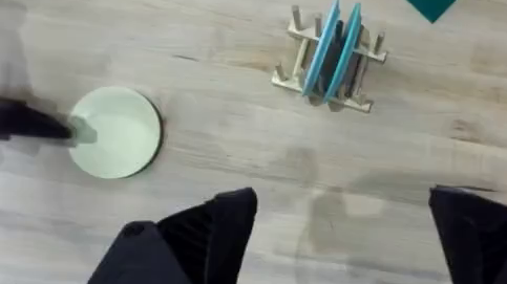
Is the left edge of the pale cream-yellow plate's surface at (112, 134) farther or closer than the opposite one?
farther
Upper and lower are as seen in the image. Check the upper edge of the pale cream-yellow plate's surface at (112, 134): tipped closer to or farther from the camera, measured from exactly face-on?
farther from the camera
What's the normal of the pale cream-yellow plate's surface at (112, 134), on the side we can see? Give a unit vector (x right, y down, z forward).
x=-0.21, y=-0.13, z=-0.97
